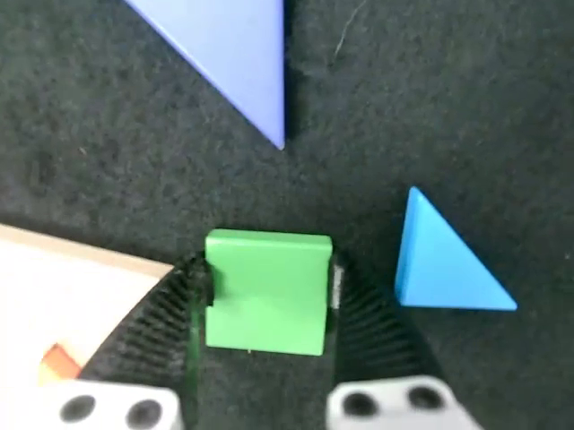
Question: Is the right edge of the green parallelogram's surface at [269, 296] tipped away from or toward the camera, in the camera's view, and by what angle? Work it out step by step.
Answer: Normal (right, down, forward): x=-0.04, y=0.33, z=-0.94
Result: toward the camera by 5°

